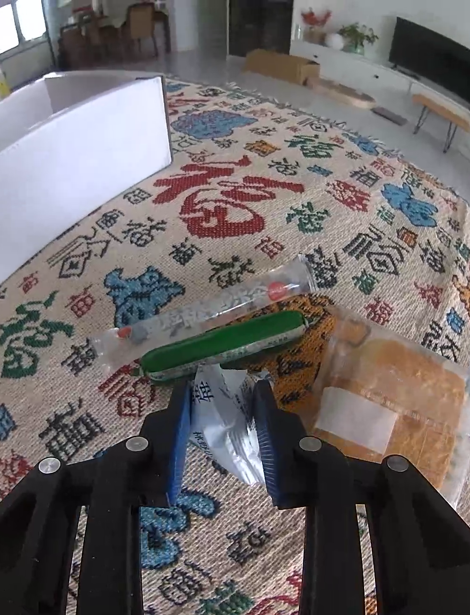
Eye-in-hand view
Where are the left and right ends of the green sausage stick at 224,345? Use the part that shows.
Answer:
141,371 and 306,317
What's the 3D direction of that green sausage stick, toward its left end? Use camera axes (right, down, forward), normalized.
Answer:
(-0.94, 0.29, -0.19)
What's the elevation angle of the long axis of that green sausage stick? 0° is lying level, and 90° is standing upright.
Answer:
1°
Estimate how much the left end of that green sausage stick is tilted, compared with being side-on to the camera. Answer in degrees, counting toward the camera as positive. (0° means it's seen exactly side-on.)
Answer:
7
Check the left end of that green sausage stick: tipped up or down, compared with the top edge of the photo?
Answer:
down
